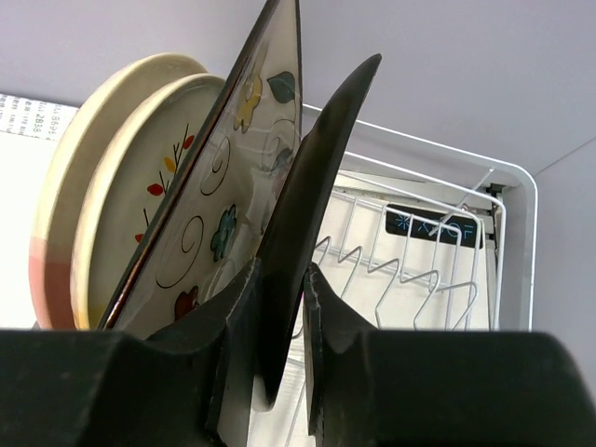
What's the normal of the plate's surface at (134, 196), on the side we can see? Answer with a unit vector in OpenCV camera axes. [0.95, 0.18, -0.27]
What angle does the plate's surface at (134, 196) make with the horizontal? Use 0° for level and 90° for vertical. 72°
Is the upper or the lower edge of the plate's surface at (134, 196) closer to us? upper
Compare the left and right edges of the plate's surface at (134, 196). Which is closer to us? left
